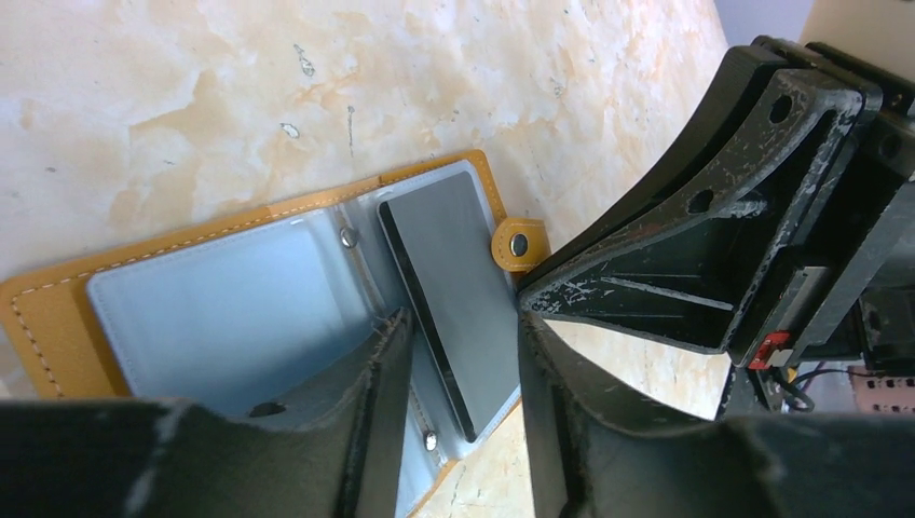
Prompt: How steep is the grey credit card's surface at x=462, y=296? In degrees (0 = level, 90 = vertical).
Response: 3 degrees

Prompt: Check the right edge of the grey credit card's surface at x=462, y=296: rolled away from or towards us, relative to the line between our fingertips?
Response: away

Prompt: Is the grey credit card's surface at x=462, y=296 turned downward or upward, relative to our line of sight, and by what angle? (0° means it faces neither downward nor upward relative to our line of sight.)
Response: up by 12 degrees

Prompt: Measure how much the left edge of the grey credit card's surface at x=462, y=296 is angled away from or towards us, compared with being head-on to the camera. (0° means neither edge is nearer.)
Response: towards by 47 degrees

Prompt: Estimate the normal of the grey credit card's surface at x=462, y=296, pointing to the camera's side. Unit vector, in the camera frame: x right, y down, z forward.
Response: x=0.72, y=-0.19, z=-0.67

